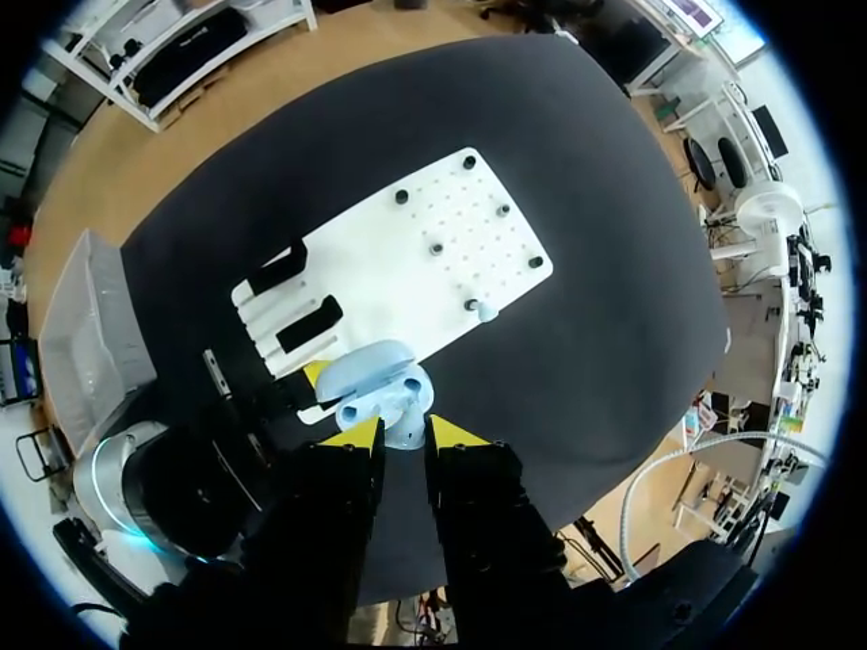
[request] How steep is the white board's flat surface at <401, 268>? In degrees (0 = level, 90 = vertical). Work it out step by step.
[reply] Normal (right, down, forward): x=0.12, y=0.04, z=-0.99
Up: x=0.11, y=0.04, z=-0.99
Result: 1 deg
